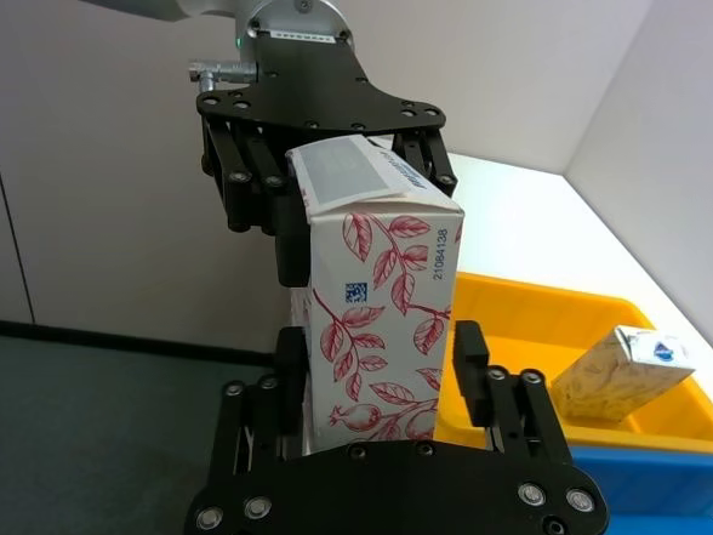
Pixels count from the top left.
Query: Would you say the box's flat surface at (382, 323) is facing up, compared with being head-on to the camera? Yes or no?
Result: No.
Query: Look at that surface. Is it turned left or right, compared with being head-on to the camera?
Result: Right.
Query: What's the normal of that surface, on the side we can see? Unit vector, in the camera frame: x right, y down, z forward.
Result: x=0.09, y=0.42, z=-0.90
